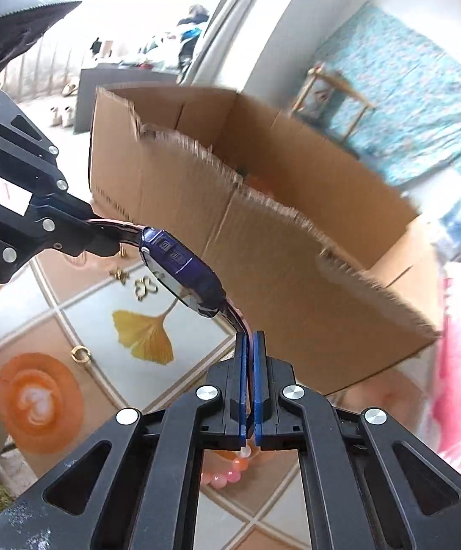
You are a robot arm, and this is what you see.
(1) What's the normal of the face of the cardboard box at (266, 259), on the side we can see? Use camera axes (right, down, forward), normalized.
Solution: [-0.61, 0.47, -0.64]
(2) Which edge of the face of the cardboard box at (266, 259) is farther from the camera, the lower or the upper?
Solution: The lower edge
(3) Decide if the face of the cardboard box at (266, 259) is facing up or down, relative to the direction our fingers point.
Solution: Down
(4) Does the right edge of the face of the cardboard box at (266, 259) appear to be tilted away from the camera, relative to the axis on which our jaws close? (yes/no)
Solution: No
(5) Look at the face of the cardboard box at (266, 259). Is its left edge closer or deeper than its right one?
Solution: Deeper
